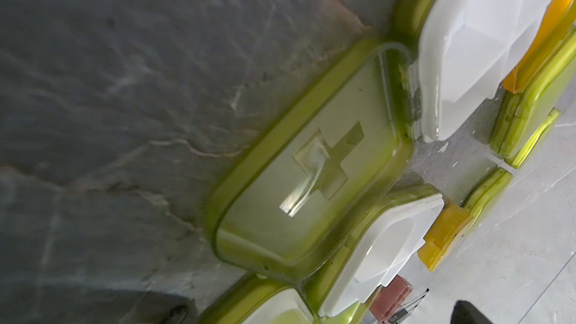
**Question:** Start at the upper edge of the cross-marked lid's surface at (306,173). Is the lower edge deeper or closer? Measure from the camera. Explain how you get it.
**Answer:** Normal (right, down, forward): x=0.57, y=0.57, z=-0.59
Result: deeper

